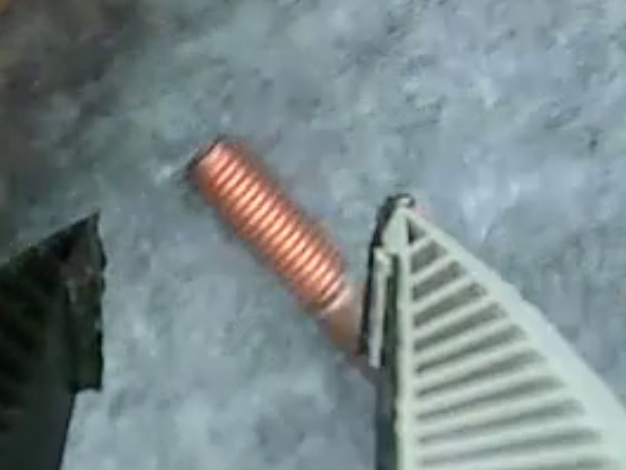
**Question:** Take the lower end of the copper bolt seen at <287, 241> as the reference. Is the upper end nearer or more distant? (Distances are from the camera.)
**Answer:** Nearer.

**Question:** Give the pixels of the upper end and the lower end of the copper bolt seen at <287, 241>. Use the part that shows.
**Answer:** <204, 150> and <373, 336>

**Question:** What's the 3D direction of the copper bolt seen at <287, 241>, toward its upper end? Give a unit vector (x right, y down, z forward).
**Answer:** x=-0.66, y=-0.73, z=-0.15

